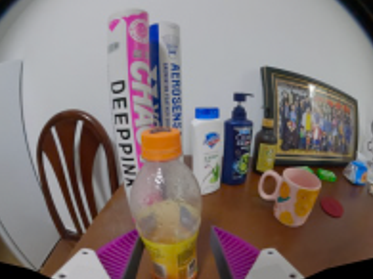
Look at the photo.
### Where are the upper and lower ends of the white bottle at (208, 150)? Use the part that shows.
(206, 107) and (208, 193)

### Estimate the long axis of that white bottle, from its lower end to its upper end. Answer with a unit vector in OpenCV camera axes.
(-0.07, -0.96, -0.27)

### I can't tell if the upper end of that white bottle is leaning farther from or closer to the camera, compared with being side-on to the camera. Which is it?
Closer

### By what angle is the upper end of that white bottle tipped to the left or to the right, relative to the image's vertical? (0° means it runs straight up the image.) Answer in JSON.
{"direction": "left", "degrees": 1}

